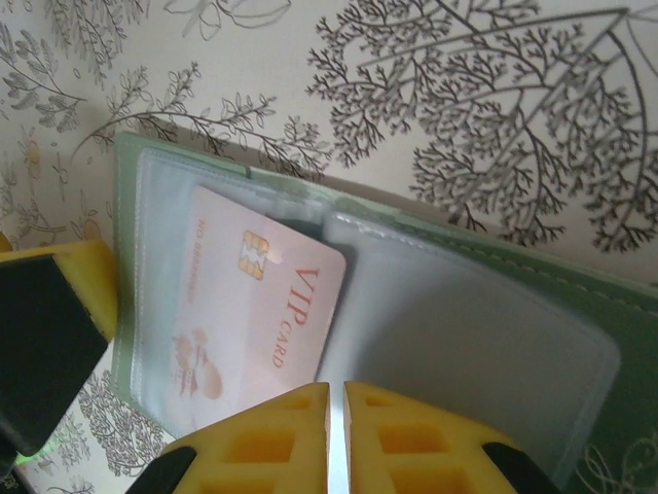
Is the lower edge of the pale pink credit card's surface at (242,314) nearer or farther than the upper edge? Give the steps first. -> Normal (right, down, forward): [-0.54, 0.14, -0.83]
Result: Farther.
